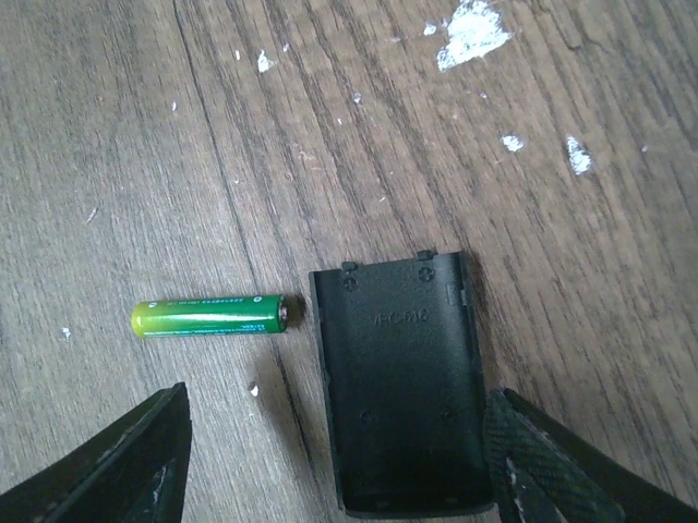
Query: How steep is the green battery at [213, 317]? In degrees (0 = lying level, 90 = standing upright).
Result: 0 deg
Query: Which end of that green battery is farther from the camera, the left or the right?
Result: The left end
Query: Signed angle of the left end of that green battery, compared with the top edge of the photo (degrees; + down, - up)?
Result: 2
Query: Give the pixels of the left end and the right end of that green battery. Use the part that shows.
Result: [132, 320] and [287, 314]
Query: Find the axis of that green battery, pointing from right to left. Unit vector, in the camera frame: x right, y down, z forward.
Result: [-0.98, 0.06, 0.17]
